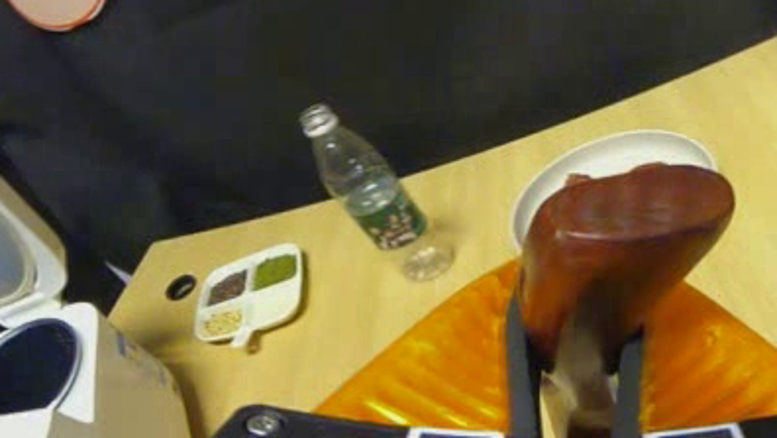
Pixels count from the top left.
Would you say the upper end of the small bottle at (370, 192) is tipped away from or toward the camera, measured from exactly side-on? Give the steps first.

Ends: upper (309, 106); lower (436, 275)
Axis, lower to upper (right, down, forward): x=-0.50, y=-0.76, z=-0.42
Result: Toward.

